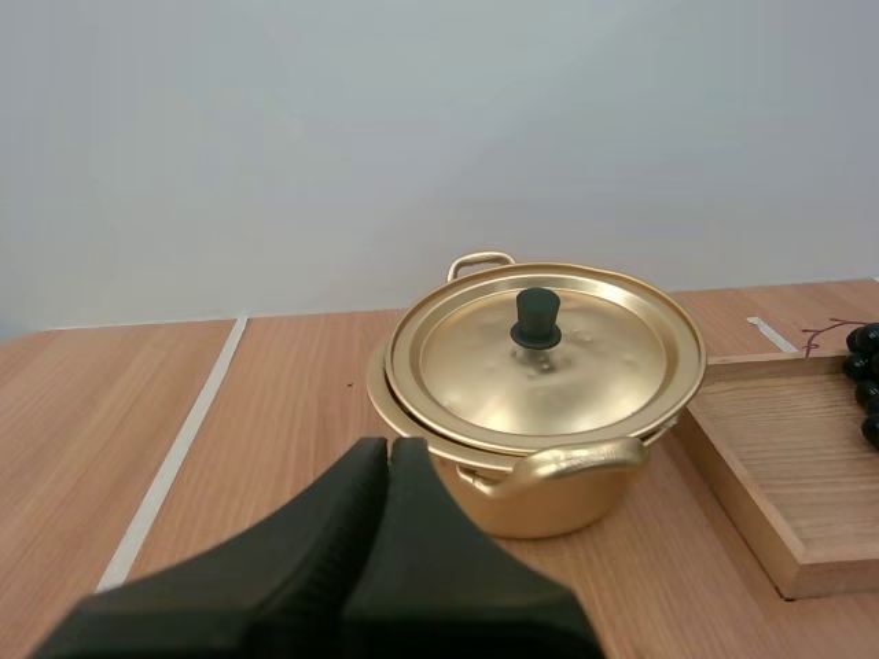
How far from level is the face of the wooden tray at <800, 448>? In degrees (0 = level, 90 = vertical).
0 deg

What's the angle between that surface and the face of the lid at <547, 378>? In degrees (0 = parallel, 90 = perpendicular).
1 deg

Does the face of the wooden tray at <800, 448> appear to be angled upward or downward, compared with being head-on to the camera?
Upward

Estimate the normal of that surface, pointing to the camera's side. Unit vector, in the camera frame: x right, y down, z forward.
[-0.04, -0.86, -0.50]

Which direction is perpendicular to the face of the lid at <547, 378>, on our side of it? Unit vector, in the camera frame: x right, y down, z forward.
[-0.06, -0.86, -0.50]

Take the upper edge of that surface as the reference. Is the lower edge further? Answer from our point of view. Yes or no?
No

